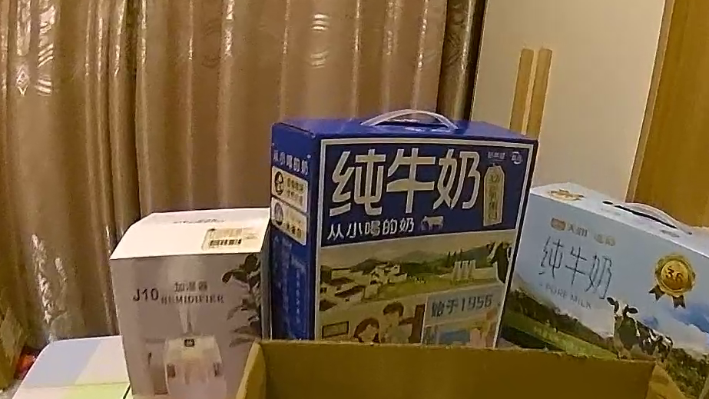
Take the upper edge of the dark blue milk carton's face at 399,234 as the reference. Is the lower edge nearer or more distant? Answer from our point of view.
more distant
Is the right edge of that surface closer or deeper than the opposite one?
deeper
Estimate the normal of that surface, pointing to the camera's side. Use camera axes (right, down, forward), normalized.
[0.46, 0.23, -0.86]
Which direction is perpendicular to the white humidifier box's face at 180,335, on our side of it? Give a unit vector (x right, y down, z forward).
[0.03, 0.25, -0.97]
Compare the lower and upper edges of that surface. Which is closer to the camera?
the upper edge
